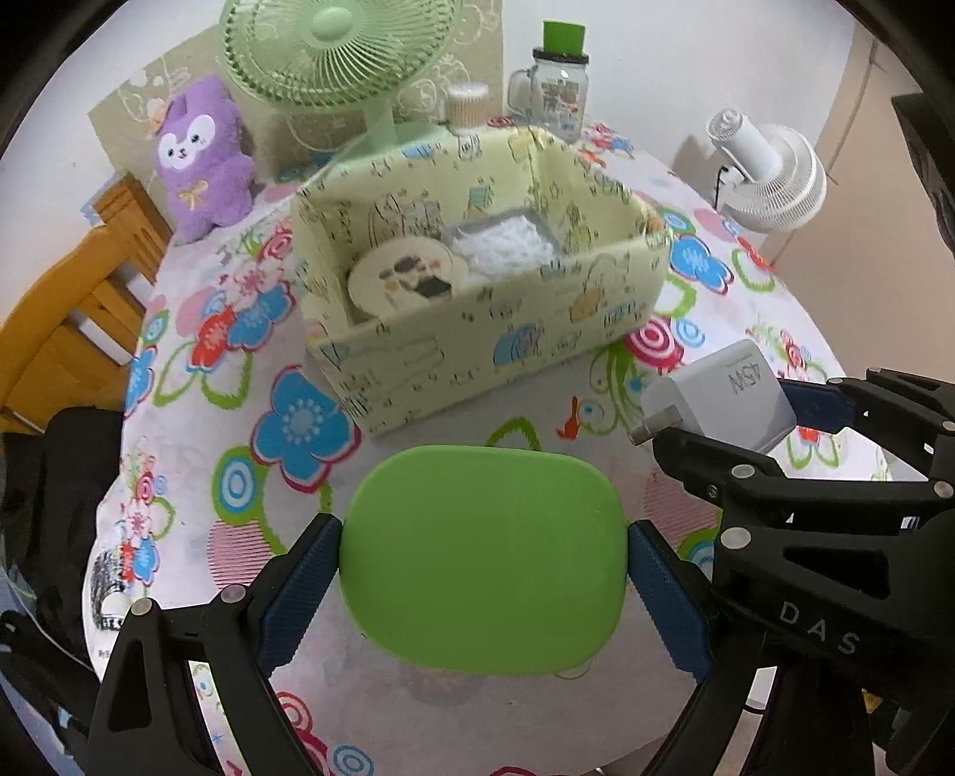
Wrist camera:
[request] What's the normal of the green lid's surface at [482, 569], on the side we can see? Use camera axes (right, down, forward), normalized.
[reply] [0.00, -0.40, -0.92]
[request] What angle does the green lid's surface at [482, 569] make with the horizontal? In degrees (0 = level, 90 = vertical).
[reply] 5°.
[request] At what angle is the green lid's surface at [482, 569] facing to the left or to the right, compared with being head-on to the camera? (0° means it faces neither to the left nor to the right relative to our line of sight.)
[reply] Right by 1°.
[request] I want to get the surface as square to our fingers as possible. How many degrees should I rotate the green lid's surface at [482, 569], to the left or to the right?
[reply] Turn it right by 1°.
